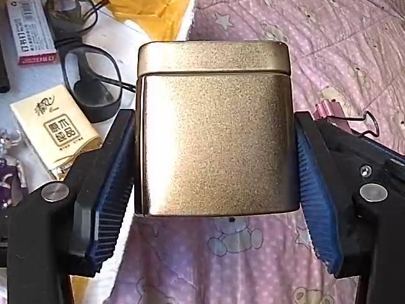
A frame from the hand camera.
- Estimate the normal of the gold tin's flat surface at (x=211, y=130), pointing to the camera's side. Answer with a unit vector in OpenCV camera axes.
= x=-0.03, y=-0.05, z=-1.00
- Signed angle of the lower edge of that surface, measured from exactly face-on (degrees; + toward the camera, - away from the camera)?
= 6
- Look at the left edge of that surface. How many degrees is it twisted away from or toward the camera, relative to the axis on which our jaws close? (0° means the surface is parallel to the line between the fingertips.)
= 1° away.
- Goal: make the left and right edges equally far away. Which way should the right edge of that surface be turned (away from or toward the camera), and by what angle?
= 0°.
